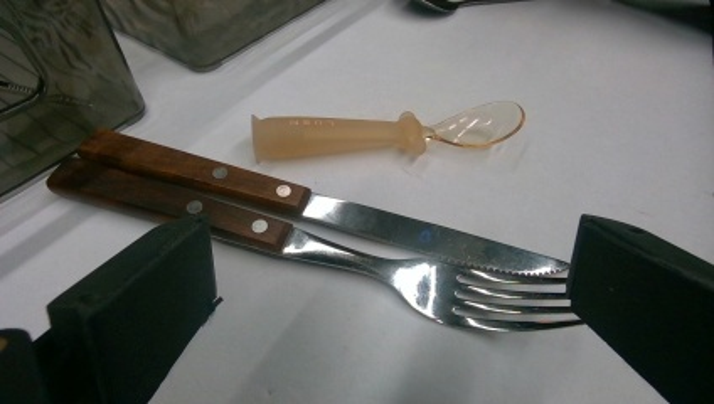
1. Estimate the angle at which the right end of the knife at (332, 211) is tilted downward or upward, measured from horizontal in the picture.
16 degrees down
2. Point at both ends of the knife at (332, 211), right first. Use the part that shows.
(566, 277) and (81, 140)
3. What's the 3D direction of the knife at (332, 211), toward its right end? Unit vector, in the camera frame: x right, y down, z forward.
(0.96, 0.27, -0.02)
